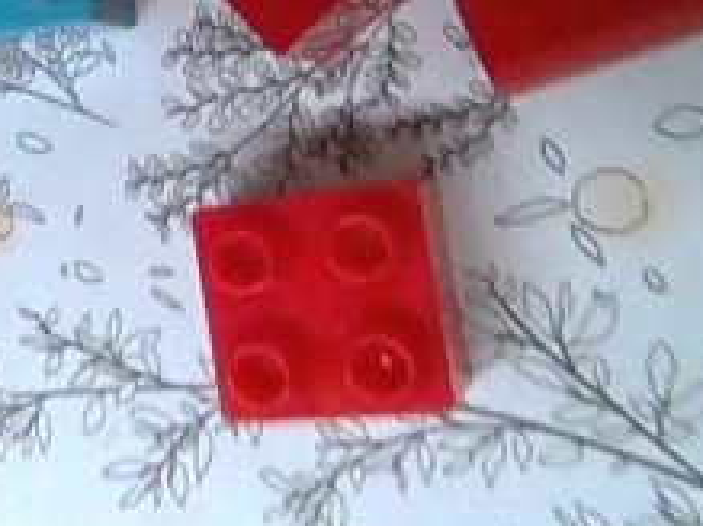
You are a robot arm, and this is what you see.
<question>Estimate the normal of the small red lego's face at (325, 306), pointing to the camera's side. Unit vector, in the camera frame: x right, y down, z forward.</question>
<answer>[-0.13, 0.11, -0.99]</answer>
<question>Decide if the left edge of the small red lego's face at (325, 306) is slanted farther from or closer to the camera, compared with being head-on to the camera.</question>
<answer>Farther</answer>
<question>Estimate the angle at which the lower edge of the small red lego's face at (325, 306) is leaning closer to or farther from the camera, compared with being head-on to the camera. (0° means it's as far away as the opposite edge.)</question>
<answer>Farther by 8°</answer>
